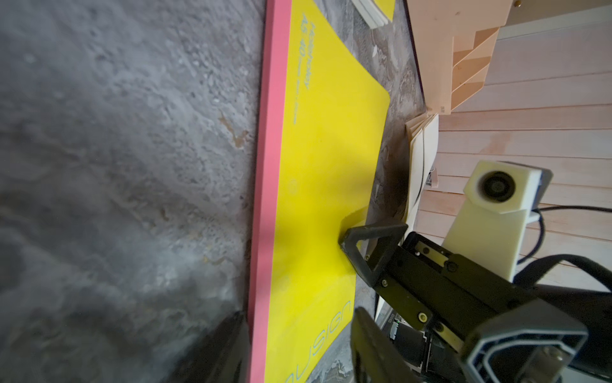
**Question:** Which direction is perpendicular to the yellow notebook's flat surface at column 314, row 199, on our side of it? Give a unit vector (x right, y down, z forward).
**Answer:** (0.82, 0.14, -0.56)

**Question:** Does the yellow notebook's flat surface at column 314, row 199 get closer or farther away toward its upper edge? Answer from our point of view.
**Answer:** closer

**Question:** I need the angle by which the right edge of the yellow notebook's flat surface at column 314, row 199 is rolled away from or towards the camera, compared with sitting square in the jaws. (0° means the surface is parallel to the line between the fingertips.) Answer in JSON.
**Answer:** {"direction": "away", "degrees": 54}

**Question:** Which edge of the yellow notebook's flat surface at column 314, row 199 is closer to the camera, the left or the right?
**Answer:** left

